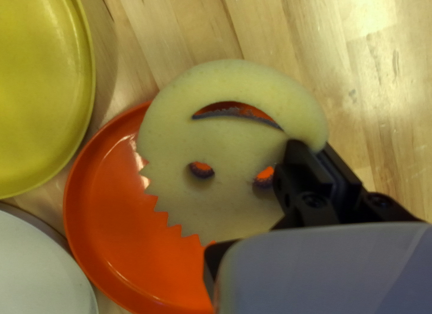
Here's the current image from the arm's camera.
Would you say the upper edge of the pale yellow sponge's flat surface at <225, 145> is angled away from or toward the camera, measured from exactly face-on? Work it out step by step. Normal (right, down, forward): x=-0.04, y=0.45, z=-0.89
Result: toward the camera
